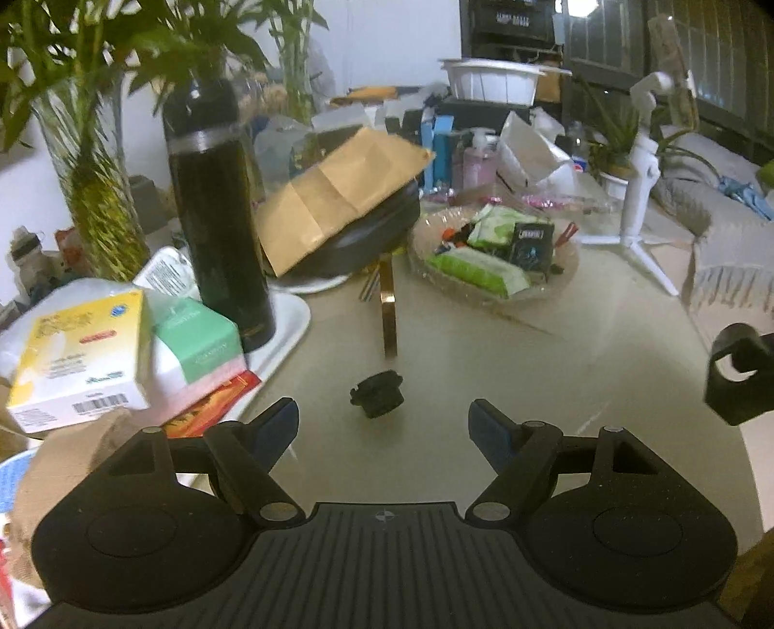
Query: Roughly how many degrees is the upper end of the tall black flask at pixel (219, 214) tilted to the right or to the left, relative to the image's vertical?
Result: 11° left
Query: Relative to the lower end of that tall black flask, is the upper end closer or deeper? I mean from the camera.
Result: closer
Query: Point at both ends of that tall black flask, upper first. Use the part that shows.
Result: (201, 78) and (253, 350)
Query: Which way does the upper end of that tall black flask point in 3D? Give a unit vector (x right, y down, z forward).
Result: x=-0.02, y=-0.83, z=-0.55
